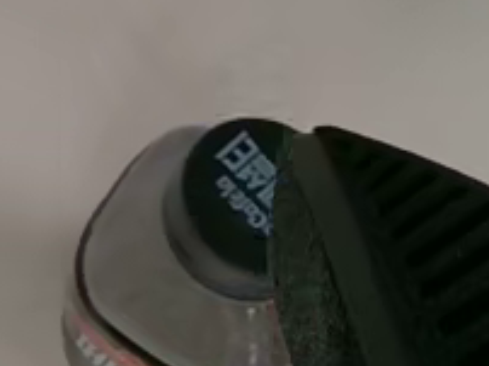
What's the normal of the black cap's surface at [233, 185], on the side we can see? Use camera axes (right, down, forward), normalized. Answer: [0.27, -0.32, -0.91]
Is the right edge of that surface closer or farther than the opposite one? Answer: farther
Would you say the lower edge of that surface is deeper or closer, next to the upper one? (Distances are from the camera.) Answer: closer
